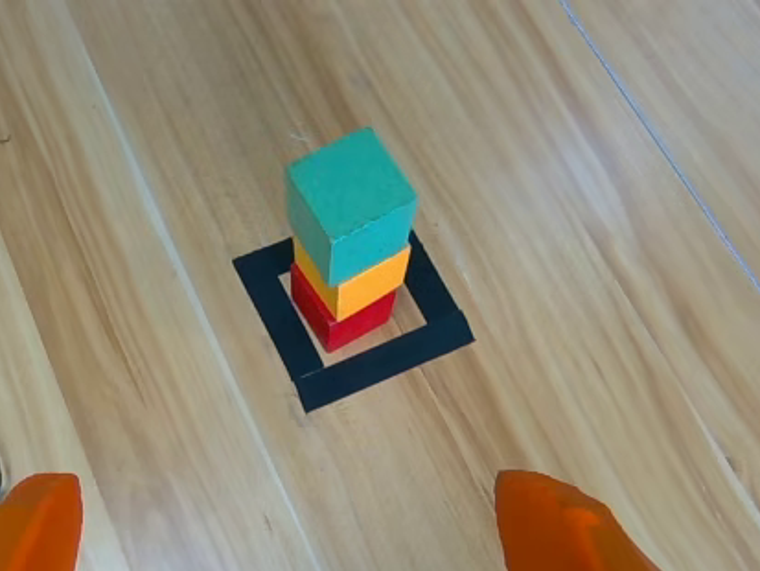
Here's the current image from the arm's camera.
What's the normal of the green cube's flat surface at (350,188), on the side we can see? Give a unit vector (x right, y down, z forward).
x=0.08, y=-0.43, z=-0.90
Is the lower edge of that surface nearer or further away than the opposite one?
nearer
